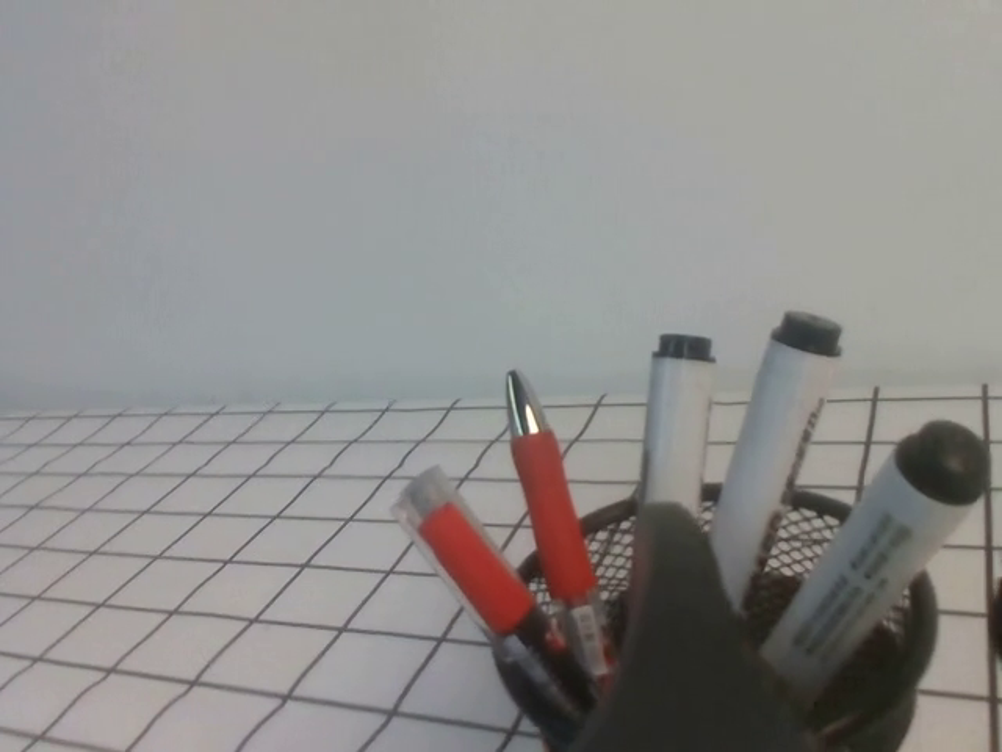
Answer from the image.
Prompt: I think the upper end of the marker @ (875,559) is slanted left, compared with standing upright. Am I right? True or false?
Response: False.

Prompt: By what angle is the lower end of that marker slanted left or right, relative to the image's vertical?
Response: Left by 35°.

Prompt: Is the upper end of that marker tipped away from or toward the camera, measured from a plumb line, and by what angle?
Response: Away by 1°.

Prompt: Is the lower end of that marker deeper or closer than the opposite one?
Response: Deeper.

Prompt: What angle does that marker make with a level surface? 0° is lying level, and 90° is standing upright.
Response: 57°.

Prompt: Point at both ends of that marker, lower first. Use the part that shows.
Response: (785,687) and (967,428)

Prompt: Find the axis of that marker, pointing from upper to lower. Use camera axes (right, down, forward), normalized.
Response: (-0.31, 0.82, 0.49)

